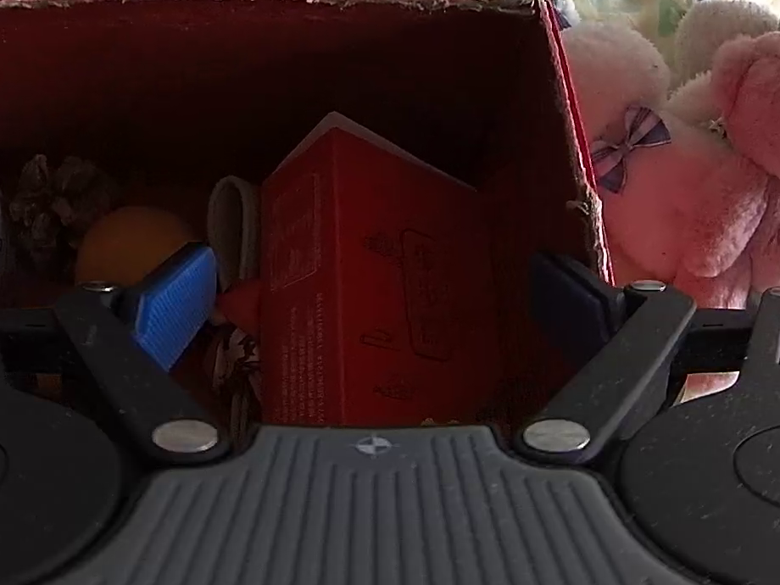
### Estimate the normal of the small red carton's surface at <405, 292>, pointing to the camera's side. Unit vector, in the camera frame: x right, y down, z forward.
[0.67, -0.32, -0.67]

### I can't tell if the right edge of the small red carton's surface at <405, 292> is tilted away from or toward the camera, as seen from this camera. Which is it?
Away from the camera.

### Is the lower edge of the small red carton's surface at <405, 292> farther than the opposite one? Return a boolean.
False

